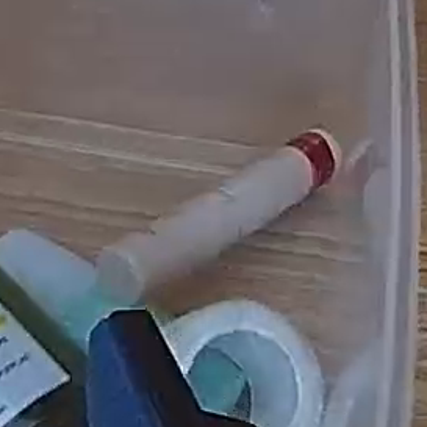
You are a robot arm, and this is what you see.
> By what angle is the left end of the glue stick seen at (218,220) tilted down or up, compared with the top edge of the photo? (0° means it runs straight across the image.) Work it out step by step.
Ends: left (99,291); right (334,145)
Result: down by 32 deg
